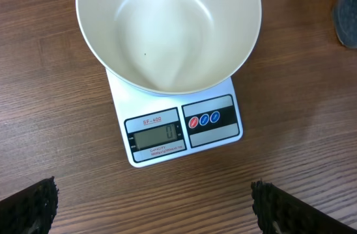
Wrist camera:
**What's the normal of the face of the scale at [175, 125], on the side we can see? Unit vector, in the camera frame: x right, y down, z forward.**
[0.20, 0.03, -0.98]

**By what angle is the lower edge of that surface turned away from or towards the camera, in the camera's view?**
4° away

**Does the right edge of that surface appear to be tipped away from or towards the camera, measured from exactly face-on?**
away

